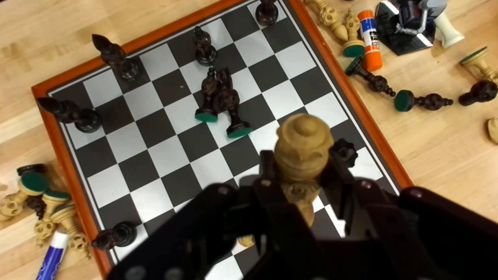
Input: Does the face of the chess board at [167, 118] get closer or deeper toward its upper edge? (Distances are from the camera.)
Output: deeper
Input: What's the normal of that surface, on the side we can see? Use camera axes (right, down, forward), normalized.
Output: [-0.01, -0.18, -0.98]
